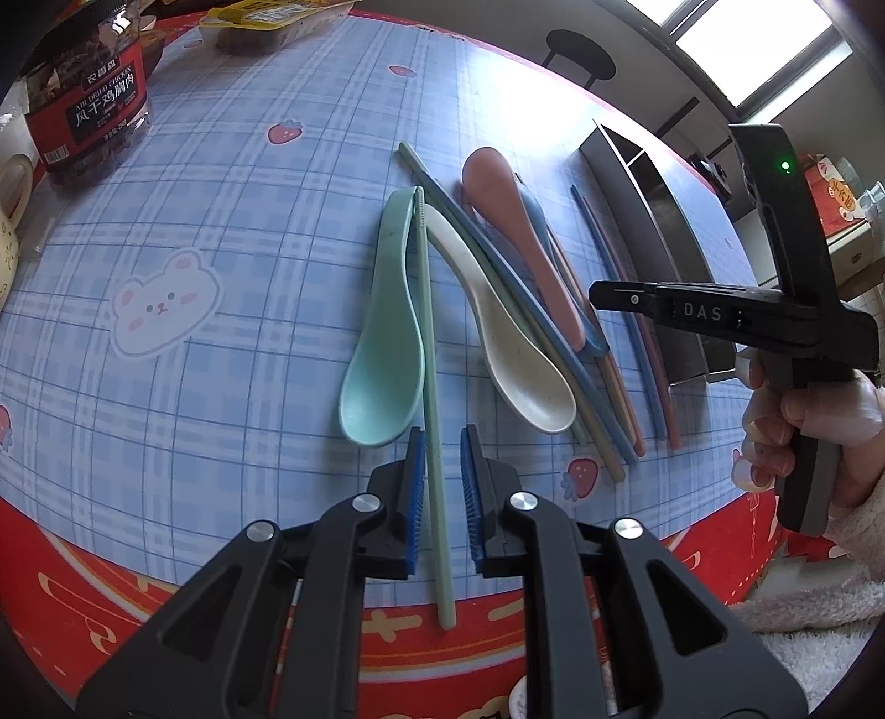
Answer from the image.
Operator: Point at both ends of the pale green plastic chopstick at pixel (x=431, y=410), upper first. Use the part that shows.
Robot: (x=419, y=187) and (x=447, y=629)
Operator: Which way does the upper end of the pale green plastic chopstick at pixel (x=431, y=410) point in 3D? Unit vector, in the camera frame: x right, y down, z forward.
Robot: x=-0.06, y=-0.98, z=0.18
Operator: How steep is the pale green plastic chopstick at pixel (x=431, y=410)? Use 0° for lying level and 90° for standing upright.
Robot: 6 degrees
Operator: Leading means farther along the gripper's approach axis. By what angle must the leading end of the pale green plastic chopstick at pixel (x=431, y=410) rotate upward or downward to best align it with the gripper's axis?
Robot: turn it downward by 64 degrees
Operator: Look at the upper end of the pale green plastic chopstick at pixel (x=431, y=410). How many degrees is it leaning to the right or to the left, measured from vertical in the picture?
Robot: to the left by 4 degrees
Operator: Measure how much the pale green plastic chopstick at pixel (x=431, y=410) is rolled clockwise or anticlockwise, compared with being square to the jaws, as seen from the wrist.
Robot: anticlockwise by 4 degrees
